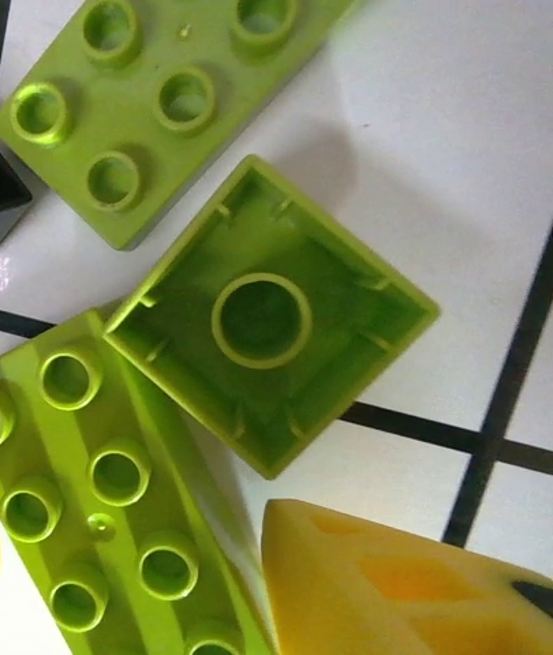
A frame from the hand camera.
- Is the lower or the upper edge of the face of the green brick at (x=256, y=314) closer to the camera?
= The upper edge.
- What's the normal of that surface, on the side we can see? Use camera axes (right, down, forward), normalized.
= x=0.08, y=0.22, z=-0.97
